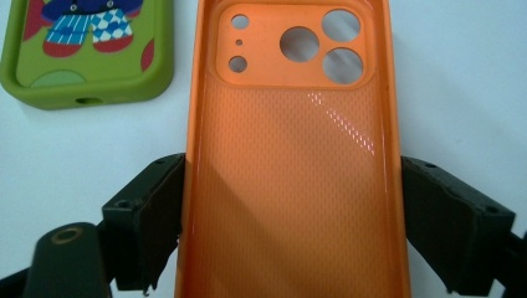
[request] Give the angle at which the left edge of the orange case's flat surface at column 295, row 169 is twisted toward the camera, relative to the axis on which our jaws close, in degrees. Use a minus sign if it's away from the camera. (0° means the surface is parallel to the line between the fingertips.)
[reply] -1
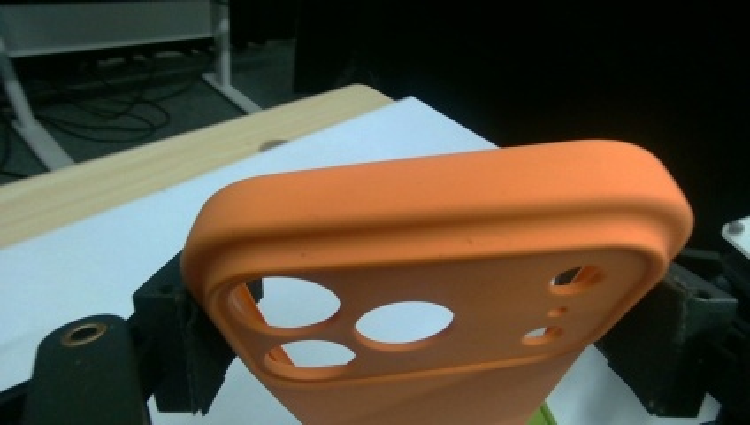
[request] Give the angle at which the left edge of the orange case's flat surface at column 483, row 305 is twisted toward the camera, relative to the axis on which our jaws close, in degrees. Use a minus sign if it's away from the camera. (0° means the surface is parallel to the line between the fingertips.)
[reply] 3
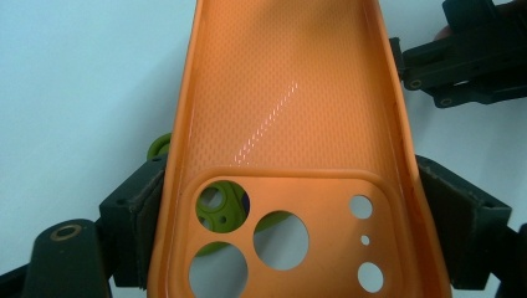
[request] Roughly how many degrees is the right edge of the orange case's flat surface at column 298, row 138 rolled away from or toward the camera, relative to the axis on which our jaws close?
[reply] 3 deg away from the camera.
